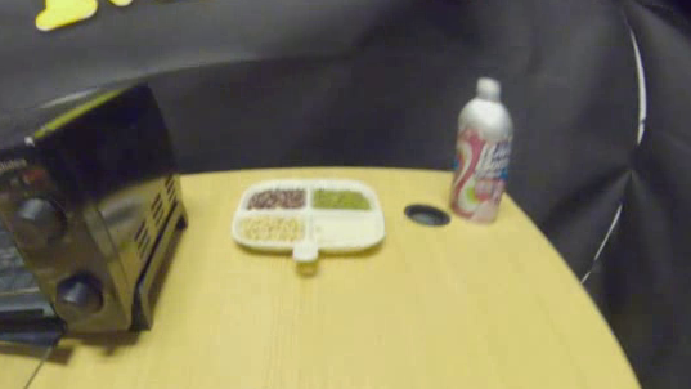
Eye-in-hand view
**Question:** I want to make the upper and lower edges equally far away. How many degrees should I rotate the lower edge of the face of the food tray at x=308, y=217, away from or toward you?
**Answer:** turn it away from me by 60 degrees

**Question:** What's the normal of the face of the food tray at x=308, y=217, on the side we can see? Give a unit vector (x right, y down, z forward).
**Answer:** x=0.01, y=-0.89, z=-0.45

